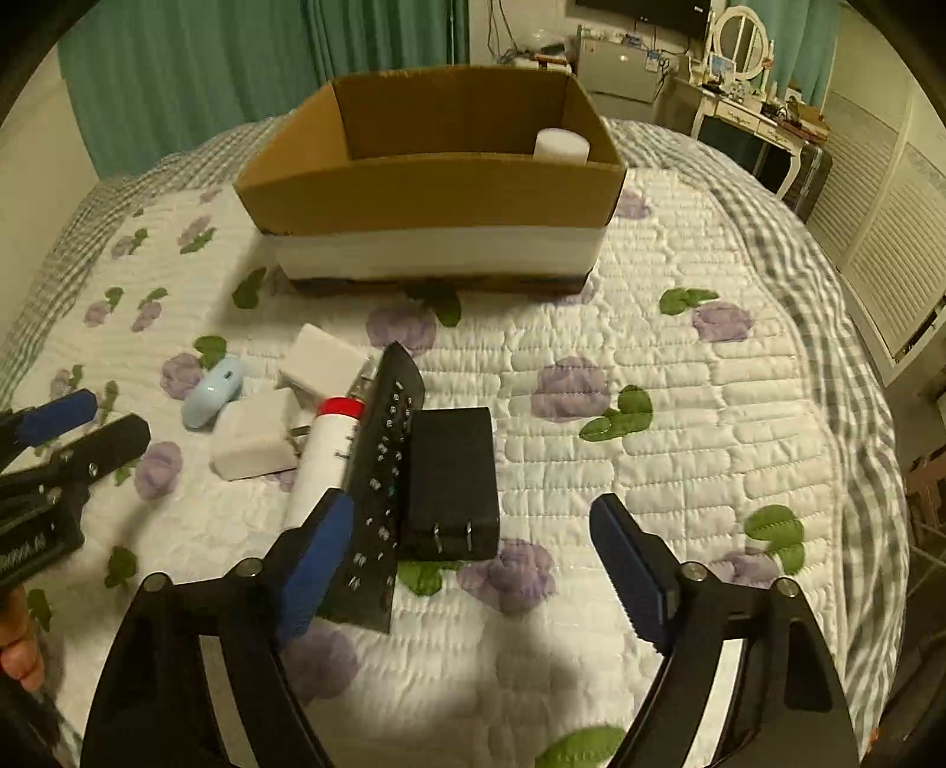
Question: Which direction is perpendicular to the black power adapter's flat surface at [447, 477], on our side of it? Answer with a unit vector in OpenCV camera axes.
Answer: x=0.01, y=-0.58, z=-0.81

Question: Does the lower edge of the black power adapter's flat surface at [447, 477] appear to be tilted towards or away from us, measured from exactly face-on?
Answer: Towards.

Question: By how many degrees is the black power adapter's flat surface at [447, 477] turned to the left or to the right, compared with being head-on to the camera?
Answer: 3 degrees left.

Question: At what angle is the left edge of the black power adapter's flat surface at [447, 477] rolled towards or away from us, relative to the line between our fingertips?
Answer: 0 degrees.

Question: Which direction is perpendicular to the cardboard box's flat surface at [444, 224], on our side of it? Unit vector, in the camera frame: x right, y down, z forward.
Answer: x=-0.01, y=0.89, z=-0.46

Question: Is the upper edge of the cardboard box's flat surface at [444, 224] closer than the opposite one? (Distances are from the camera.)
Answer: Yes.

